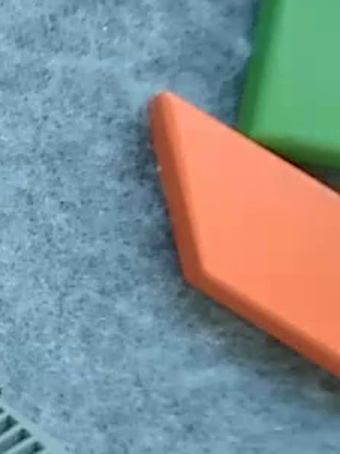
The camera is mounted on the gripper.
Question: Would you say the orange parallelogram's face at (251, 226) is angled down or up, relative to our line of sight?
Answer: Up.

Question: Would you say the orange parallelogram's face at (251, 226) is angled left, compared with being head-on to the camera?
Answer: No.

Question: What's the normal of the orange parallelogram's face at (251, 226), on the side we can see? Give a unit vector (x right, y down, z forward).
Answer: x=0.29, y=-0.16, z=-0.94

